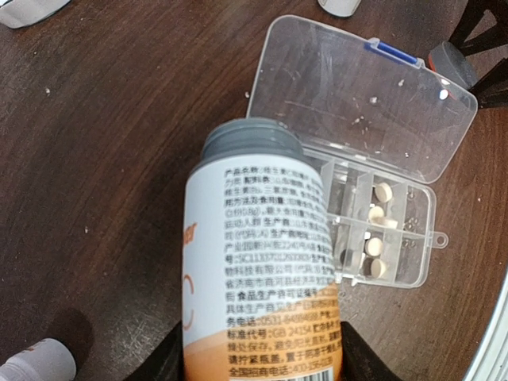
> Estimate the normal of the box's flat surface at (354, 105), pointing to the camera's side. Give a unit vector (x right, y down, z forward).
[-0.09, 0.69, -0.72]
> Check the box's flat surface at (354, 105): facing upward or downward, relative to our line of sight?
down
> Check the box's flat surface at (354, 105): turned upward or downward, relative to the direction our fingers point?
down
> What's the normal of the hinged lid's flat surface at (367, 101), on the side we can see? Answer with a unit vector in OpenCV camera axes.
[-0.10, 0.69, -0.71]
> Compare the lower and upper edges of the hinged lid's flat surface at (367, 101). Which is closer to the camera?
upper
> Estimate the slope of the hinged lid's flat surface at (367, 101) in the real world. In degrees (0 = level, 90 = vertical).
55 deg
